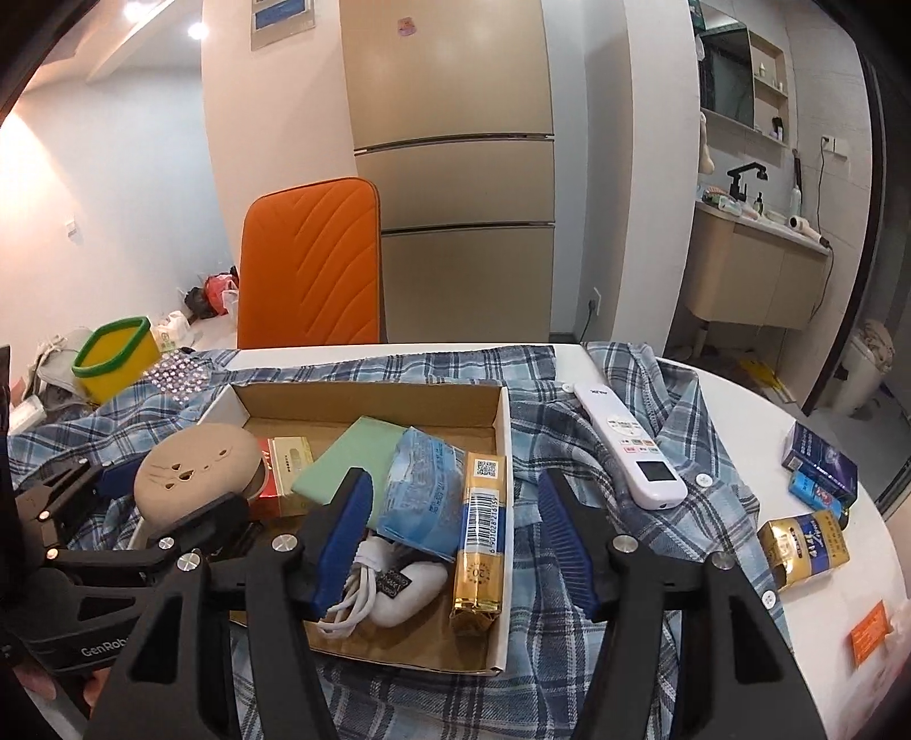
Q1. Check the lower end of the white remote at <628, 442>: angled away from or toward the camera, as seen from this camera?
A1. toward

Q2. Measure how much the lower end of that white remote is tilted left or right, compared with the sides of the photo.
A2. right by 34 deg

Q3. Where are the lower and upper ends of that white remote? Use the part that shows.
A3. <671, 510> and <581, 376>

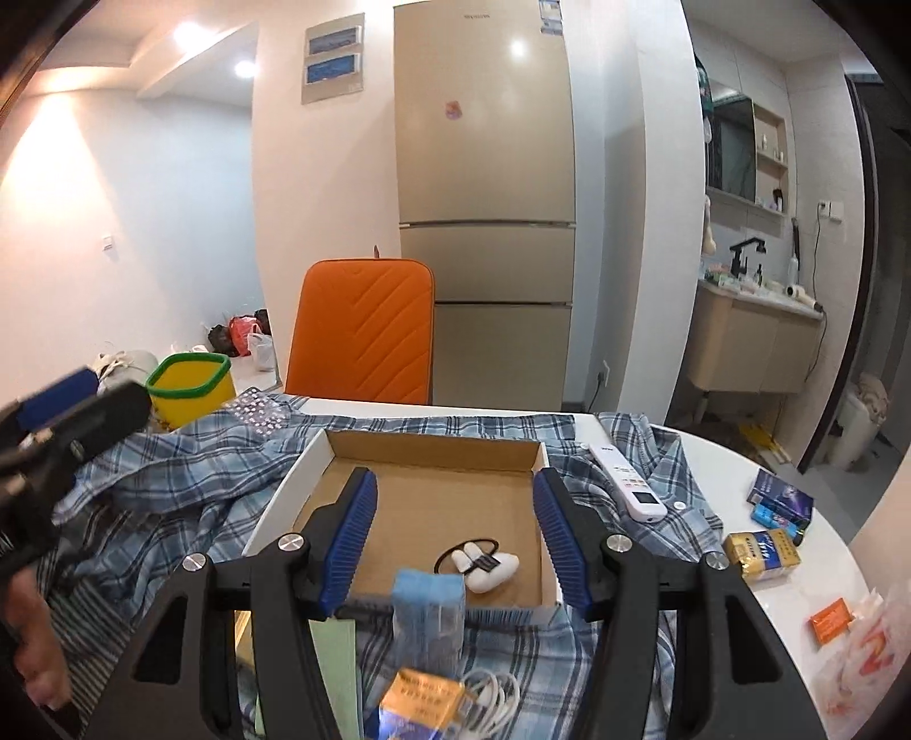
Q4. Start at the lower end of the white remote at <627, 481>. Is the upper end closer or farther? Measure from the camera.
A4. farther

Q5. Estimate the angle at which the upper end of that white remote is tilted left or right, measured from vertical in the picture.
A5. left by 33 deg

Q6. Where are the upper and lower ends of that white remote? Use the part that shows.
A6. <598, 439> and <654, 524>

